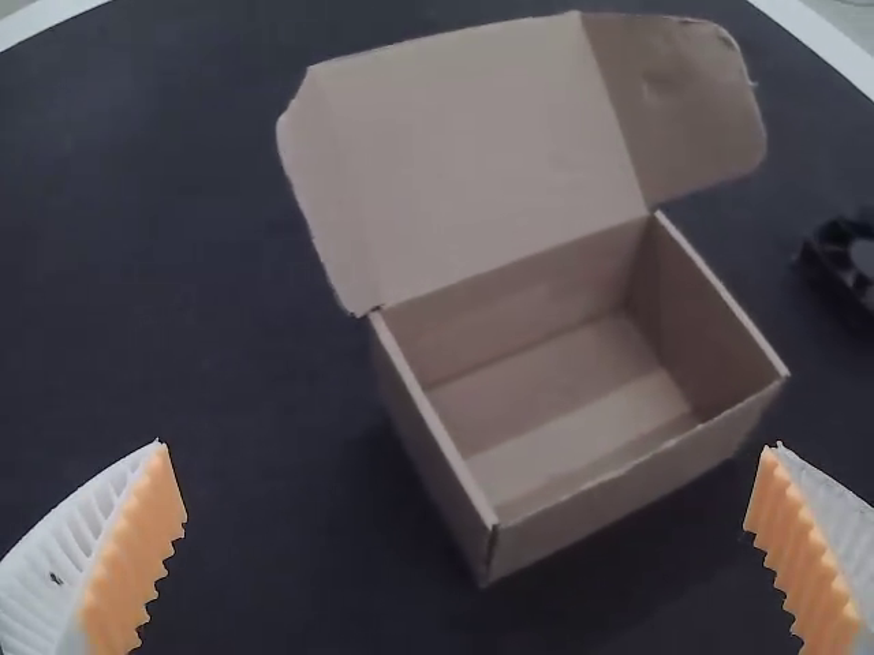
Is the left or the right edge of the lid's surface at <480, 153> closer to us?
the left edge
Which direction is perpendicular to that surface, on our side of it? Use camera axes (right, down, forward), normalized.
x=0.30, y=0.06, z=-0.95
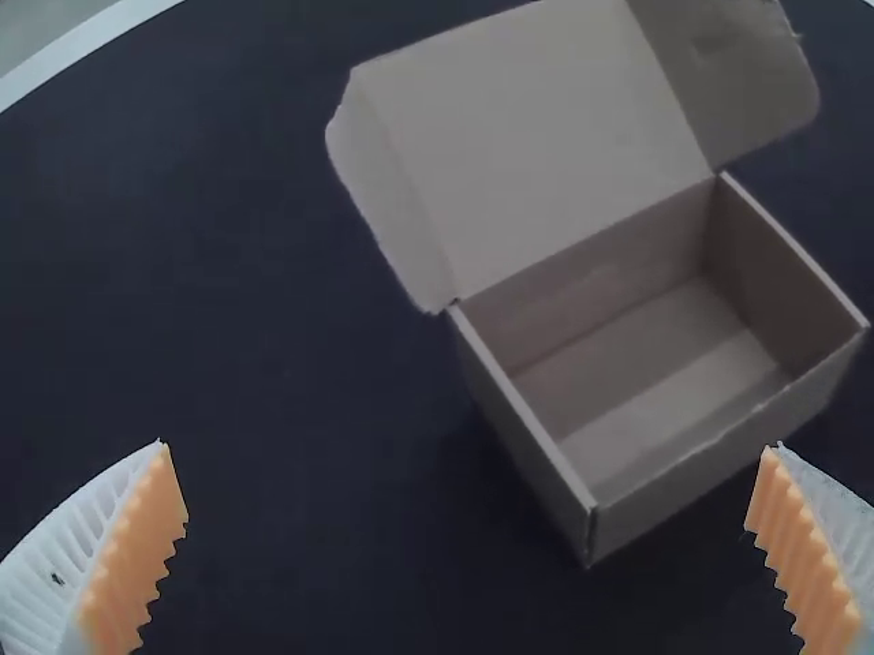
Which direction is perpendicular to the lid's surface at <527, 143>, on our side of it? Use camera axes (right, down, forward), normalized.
x=0.19, y=0.07, z=-0.98
